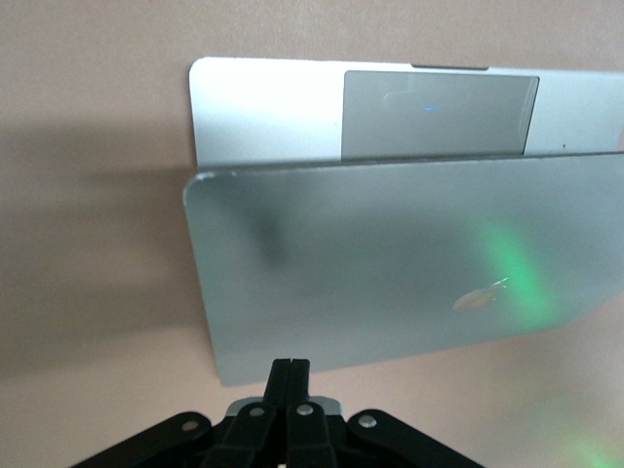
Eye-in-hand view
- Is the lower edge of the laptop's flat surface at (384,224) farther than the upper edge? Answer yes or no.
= Yes.
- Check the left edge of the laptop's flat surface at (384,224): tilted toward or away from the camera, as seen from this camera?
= Toward.
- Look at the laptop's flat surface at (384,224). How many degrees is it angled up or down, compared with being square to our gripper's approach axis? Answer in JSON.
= {"direction": "down", "degrees": 17}
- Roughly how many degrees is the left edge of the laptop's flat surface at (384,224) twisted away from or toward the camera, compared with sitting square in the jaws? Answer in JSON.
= {"direction": "toward", "degrees": 15}
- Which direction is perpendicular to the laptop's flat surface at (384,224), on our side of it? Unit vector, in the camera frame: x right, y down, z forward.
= [0.25, 0.35, -0.90]
